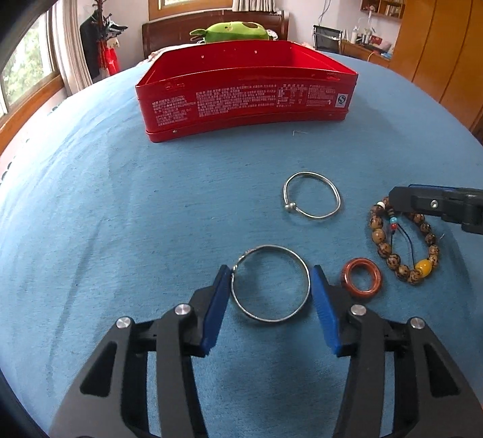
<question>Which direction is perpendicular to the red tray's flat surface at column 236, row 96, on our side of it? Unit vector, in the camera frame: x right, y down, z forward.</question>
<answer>x=0.23, y=0.80, z=-0.56</answer>
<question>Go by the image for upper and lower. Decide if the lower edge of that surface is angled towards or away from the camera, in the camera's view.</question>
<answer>away</answer>
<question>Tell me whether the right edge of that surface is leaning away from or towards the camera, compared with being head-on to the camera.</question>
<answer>away</answer>
